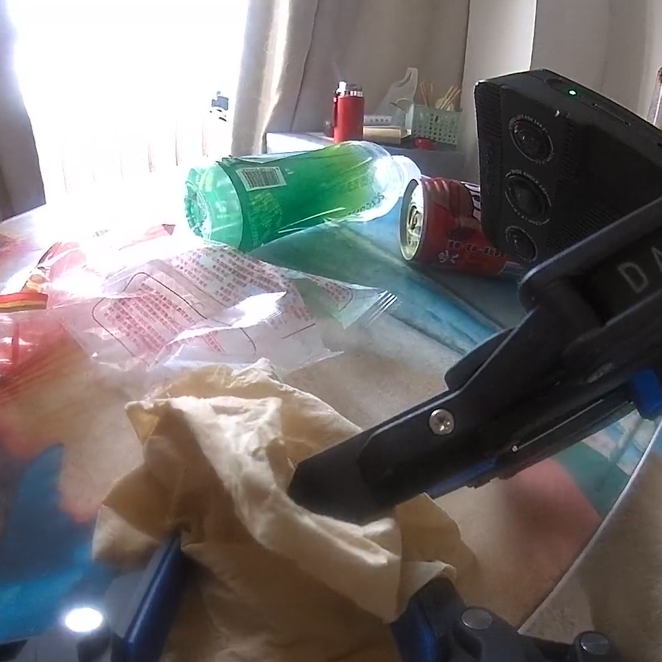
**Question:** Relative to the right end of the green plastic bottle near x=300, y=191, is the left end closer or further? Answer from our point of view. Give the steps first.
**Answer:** Ends: left x=186, y=218; right x=416, y=175
Axis, right to left (right, down, forward): x=-0.69, y=0.35, z=-0.63
Result: closer

